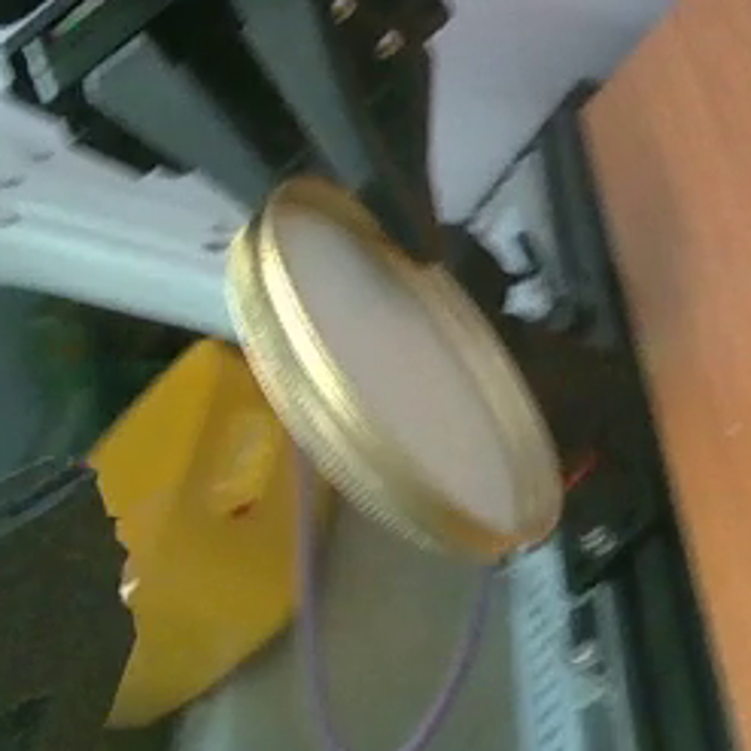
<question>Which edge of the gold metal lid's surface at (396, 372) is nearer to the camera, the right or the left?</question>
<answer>Left</answer>
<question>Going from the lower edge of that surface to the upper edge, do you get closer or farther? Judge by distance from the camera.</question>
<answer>Farther</answer>
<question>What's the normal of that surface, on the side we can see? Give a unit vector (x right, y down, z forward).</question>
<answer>x=0.72, y=-0.58, z=-0.38</answer>
